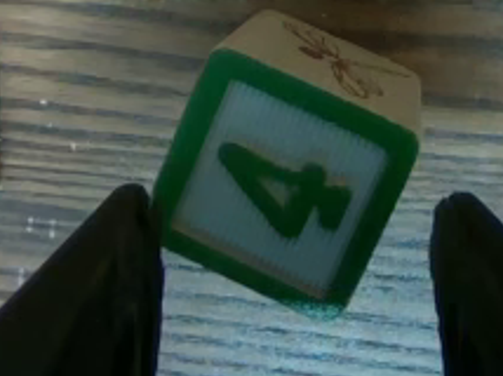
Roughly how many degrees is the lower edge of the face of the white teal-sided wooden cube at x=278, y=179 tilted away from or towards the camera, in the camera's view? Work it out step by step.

Normal (right, down, forward): (-0.05, 0.22, -0.97)
Result: 12° away.

